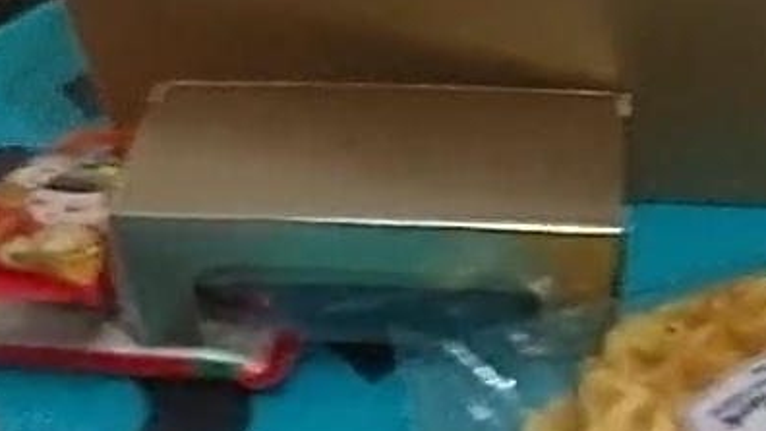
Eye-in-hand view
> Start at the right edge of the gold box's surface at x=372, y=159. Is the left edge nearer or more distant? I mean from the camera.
more distant
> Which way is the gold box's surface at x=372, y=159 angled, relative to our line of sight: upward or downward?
up
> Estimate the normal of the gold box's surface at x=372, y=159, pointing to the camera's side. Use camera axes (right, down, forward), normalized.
x=-0.11, y=-0.74, z=-0.67
